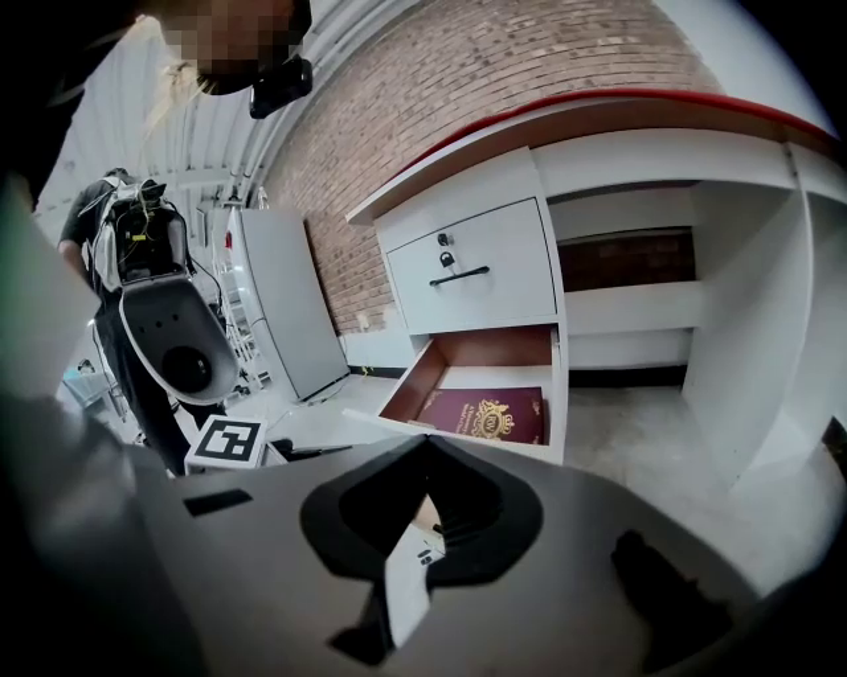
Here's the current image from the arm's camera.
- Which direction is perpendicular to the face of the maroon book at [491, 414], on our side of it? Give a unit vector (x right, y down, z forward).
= (-0.39, -0.81, -0.44)
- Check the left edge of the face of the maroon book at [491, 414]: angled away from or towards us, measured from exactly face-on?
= away
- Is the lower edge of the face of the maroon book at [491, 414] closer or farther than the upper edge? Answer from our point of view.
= closer
